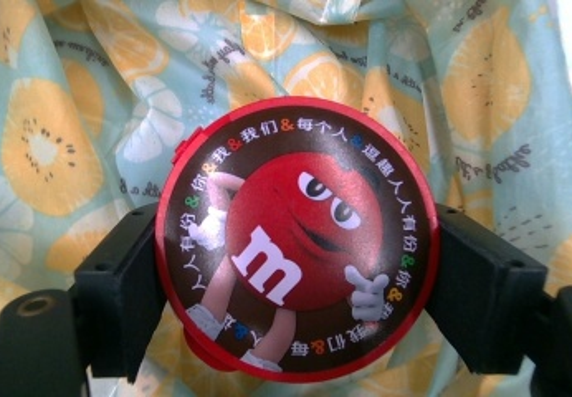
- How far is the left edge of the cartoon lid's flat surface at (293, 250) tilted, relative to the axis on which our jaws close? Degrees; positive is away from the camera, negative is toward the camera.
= 0
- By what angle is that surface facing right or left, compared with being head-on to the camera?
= 6° right
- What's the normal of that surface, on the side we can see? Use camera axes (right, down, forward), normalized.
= x=0.08, y=0.01, z=-1.00
